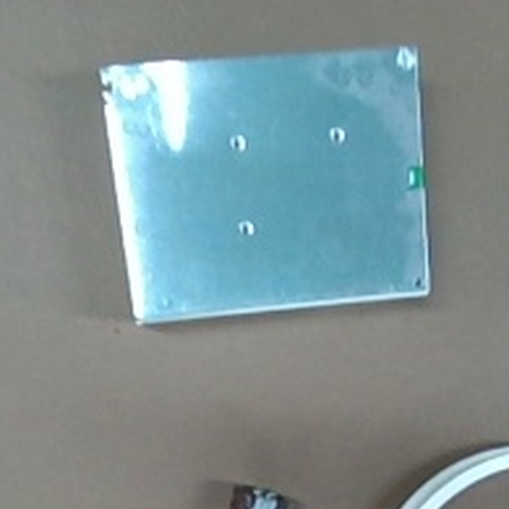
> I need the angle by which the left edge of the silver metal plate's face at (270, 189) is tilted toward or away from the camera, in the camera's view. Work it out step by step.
Normal (right, down, forward): [0.11, -0.03, -0.99]
Result: 7 deg toward the camera
